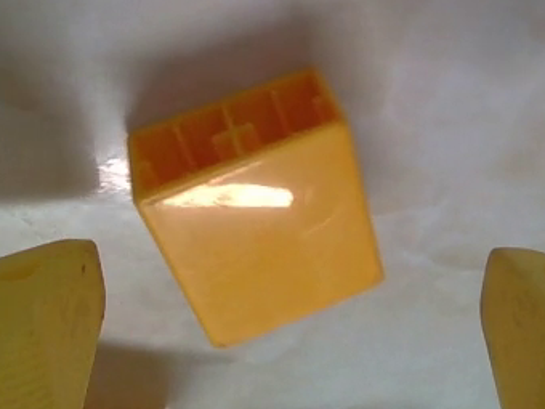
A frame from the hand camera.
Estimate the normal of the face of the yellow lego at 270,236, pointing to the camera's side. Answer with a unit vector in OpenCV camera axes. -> [0.24, 0.67, -0.70]
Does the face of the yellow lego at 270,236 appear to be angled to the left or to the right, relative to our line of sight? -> right
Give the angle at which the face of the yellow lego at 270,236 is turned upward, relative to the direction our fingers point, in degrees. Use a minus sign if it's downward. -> -4
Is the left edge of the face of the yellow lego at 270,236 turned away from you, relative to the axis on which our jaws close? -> no
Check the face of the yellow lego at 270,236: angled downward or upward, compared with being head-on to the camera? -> down
